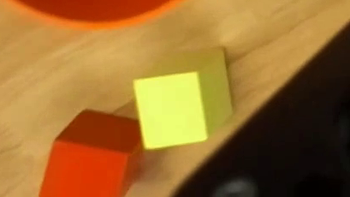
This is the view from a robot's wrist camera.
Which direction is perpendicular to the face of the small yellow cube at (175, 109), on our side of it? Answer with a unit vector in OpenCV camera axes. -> [-0.27, 0.42, -0.87]
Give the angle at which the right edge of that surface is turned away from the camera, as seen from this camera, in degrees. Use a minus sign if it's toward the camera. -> -17
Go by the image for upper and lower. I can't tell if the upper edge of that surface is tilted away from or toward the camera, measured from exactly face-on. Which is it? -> Toward.
